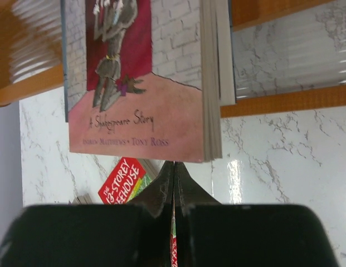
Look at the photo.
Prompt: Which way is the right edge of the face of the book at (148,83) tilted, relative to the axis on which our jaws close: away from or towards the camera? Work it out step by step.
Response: Normal (right, down, forward): x=-0.66, y=0.02, z=-0.75
Line between the fingertips: x=1.00, y=-0.01, z=-0.02
Result: Towards

